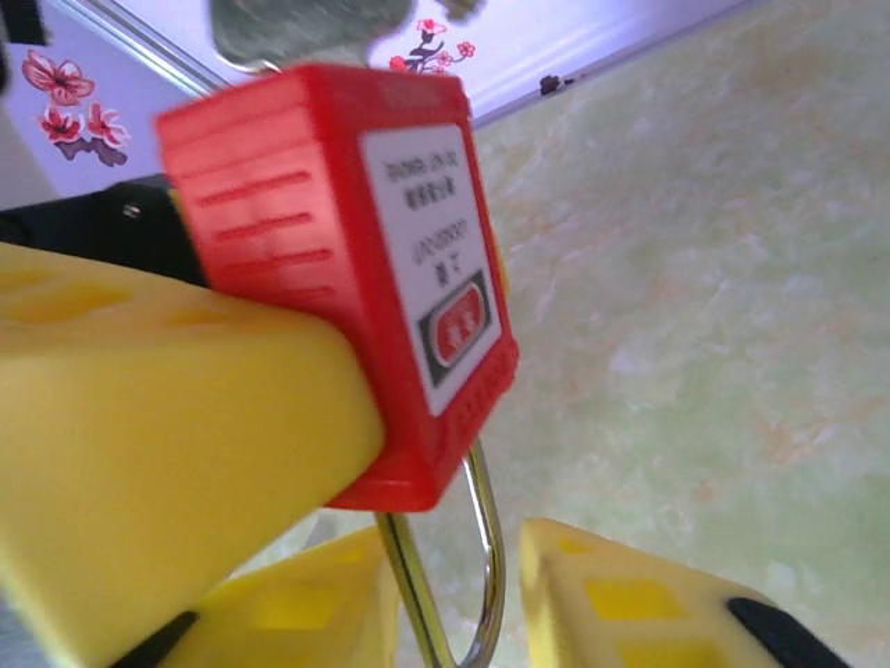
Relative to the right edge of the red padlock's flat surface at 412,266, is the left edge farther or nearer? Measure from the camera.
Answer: Nearer
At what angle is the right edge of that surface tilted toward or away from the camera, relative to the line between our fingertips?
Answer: Away from the camera by 65°
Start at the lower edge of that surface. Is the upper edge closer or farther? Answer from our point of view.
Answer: Farther
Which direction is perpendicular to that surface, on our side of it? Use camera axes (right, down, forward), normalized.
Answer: x=0.89, y=-0.09, z=-0.44
